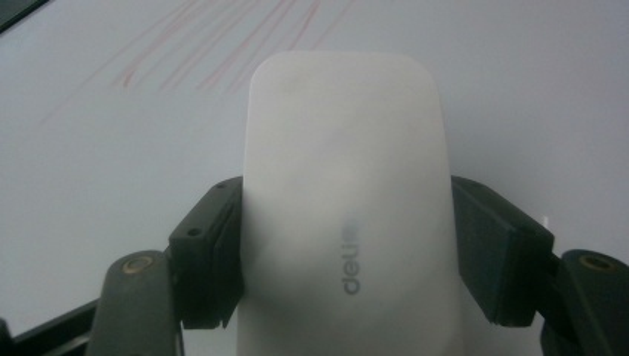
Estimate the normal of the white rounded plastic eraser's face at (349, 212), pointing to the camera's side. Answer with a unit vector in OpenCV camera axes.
(0.03, -0.21, -0.98)
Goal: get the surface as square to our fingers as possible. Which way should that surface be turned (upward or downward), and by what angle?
Turn it down by 30°
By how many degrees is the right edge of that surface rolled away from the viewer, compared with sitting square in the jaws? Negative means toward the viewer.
1
